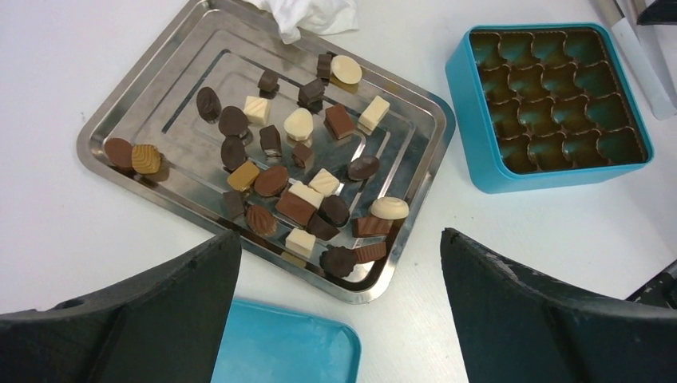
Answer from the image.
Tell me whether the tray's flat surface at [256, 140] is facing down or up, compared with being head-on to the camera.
Up

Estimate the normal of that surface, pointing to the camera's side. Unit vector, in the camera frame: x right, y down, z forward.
[0.10, -0.28, -0.95]

